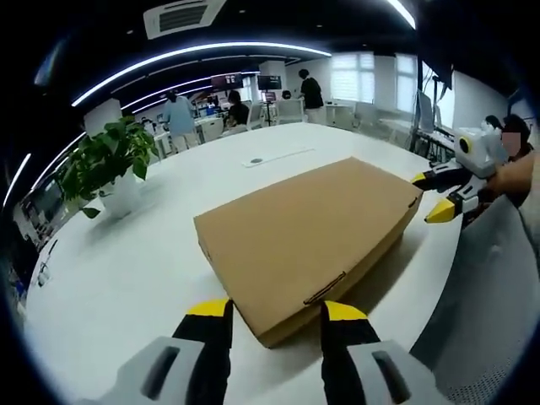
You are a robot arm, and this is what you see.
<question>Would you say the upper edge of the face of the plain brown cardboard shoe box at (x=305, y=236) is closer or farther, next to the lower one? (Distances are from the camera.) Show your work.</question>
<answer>Normal (right, down, forward): (-0.10, -0.82, -0.56)
Result: Farther</answer>
